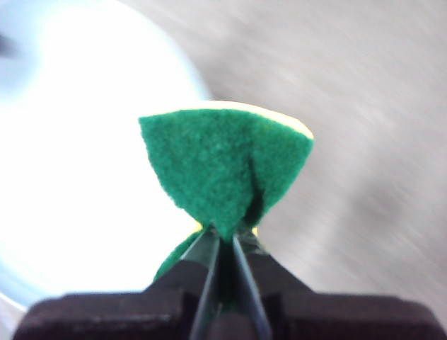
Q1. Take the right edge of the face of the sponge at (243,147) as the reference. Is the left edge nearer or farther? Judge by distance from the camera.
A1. nearer

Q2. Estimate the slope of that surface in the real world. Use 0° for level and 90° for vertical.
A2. 34 degrees

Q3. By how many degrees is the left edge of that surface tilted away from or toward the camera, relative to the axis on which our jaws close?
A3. toward the camera by 5 degrees

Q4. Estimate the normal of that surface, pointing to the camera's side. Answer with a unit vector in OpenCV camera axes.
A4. (0.08, 0.06, -0.99)

